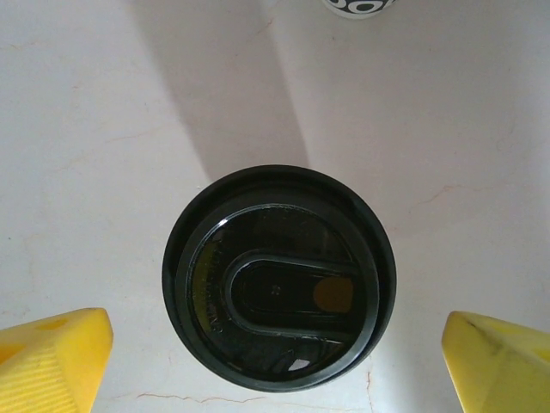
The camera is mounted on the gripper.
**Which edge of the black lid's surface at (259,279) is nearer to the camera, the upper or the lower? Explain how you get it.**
Normal (right, down, forward): [-0.03, 0.08, -1.00]
Result: upper

